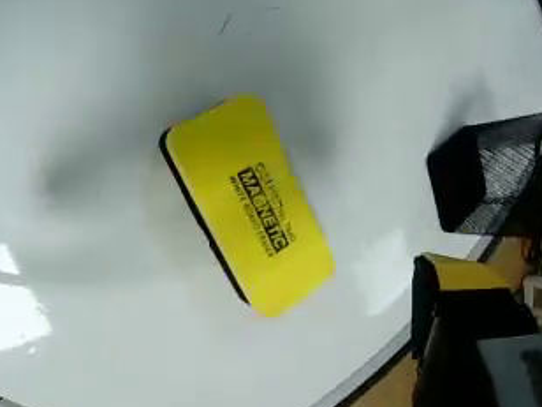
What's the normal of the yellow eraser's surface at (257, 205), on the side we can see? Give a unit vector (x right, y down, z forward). x=0.48, y=0.07, z=-0.87
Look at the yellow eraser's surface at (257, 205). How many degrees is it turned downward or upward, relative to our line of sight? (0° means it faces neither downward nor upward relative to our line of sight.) down by 5 degrees
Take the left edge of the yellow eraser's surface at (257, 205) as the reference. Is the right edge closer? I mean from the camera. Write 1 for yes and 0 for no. 0
